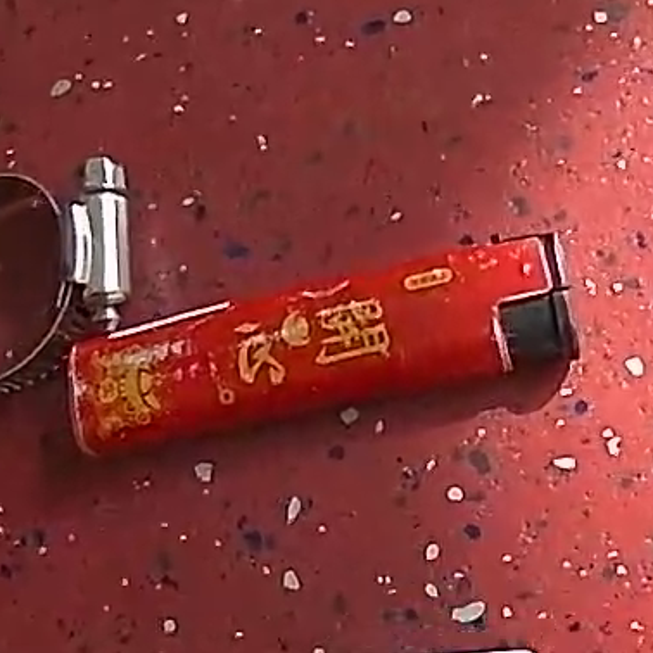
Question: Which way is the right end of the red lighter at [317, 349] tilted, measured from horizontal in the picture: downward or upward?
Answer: up

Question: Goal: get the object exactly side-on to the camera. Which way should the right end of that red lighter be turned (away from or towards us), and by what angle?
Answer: turn it away from us by 10°

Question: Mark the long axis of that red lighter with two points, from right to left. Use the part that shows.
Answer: [569, 296] and [69, 414]

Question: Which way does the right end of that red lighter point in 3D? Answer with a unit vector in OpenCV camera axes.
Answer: (0.96, -0.22, -0.15)

